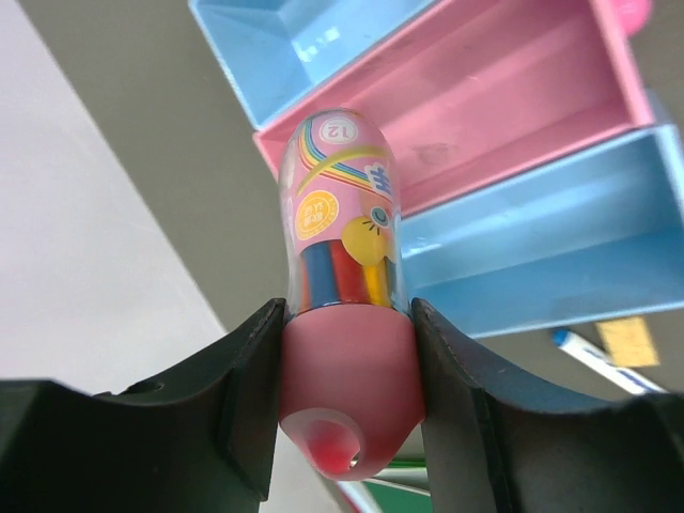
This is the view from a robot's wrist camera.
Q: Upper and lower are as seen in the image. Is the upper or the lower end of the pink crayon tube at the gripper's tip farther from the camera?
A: The upper end.
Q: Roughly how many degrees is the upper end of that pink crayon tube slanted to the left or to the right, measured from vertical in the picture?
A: 4 deg to the left.
